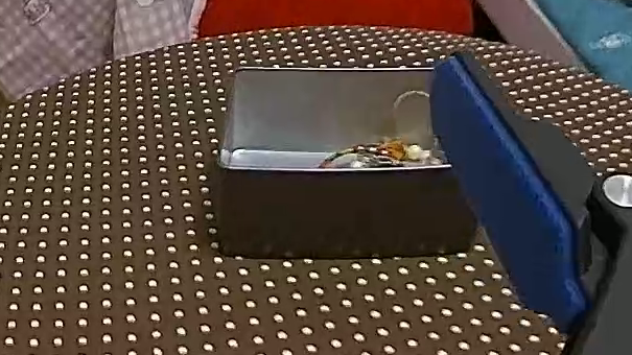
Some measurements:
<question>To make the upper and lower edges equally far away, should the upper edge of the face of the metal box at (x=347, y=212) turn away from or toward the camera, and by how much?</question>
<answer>Turn it away from the camera by 44 degrees</answer>
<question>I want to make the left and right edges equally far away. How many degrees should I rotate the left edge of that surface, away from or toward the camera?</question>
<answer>Turn it away from the camera by 5 degrees</answer>
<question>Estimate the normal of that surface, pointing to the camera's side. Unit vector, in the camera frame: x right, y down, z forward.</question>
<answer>x=0.02, y=0.66, z=-0.75</answer>
